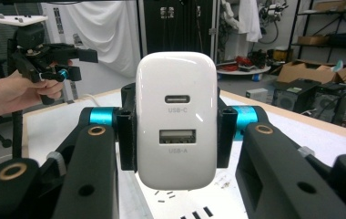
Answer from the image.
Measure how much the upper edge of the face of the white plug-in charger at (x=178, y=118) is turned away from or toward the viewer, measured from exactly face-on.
toward by 4 degrees

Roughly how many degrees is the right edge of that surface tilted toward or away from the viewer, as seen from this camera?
away by 6 degrees

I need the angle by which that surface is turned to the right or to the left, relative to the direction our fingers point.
left by 1 degree

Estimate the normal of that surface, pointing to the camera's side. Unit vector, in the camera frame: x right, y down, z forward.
(0.08, 0.02, -1.00)

